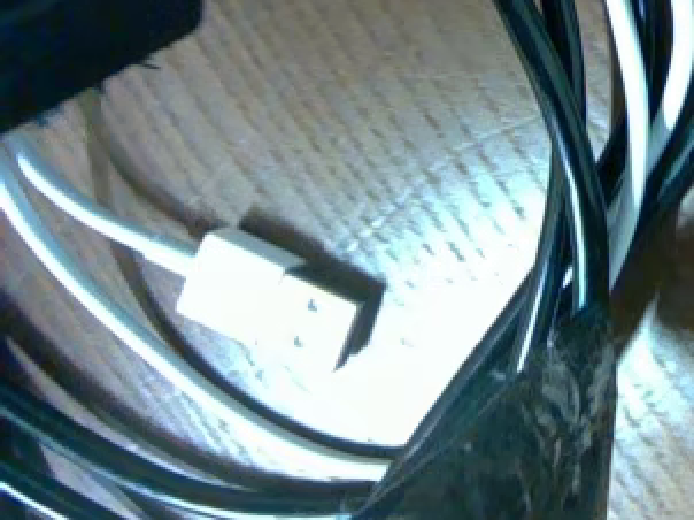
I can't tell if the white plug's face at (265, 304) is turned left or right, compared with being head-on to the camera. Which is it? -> Left.
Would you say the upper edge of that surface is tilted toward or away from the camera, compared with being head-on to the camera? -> Toward.
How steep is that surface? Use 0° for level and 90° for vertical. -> 1 deg.
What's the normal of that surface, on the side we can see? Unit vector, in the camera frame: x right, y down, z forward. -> (-0.55, 0.27, -0.79)
